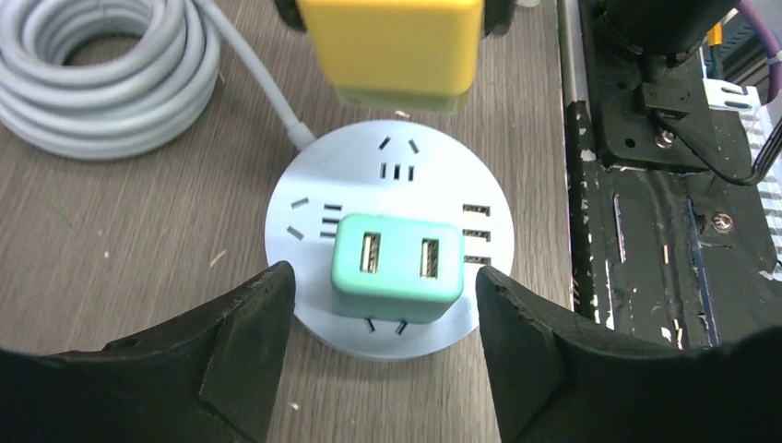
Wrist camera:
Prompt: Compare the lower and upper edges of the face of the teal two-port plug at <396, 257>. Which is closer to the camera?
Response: the lower edge

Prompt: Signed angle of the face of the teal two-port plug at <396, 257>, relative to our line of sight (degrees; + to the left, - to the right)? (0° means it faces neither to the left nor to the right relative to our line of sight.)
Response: -5

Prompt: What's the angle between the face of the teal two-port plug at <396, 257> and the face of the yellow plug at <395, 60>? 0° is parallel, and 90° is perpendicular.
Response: 87°

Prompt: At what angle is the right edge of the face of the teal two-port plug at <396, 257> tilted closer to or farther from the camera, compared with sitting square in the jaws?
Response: 4° farther from the camera

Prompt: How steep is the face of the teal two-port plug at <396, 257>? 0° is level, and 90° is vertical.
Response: 2°

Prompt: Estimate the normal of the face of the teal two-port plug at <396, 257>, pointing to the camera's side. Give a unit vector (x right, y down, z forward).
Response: (0.07, -0.37, -0.93)

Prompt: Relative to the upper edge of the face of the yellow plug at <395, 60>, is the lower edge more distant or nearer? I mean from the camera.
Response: more distant

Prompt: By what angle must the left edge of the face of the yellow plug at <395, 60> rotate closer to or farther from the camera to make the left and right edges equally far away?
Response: turn it 12° closer to the camera

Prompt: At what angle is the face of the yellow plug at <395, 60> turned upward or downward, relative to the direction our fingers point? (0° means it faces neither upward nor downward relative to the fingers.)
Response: 15° downward

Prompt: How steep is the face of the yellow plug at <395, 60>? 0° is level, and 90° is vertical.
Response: 86°

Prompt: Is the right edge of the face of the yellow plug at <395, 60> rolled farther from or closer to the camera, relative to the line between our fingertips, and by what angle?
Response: 9° closer to the camera

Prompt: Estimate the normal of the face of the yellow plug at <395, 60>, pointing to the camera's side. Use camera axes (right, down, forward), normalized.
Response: (-0.16, 0.89, -0.42)

